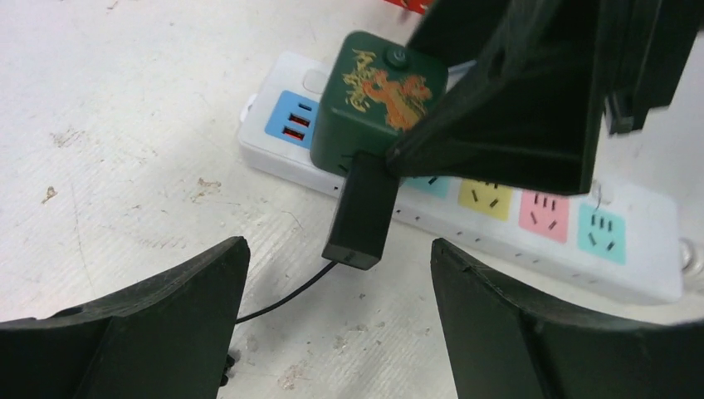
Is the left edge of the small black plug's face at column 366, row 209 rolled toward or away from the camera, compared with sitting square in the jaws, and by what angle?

9 degrees toward

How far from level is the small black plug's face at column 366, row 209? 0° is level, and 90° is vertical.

6 degrees

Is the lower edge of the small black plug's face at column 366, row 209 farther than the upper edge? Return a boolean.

false

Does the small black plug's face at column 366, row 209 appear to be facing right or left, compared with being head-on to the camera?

right

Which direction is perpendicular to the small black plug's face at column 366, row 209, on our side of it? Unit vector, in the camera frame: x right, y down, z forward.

(0.15, -0.31, -0.94)

